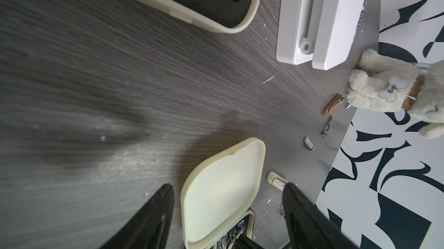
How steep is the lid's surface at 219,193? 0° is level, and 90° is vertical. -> 1 degree
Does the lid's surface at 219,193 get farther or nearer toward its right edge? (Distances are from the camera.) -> farther
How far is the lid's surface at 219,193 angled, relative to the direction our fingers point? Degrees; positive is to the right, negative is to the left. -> 40
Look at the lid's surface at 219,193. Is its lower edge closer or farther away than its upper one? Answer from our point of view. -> farther away
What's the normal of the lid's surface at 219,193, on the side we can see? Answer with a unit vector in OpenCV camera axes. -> [0.63, 0.40, -0.66]
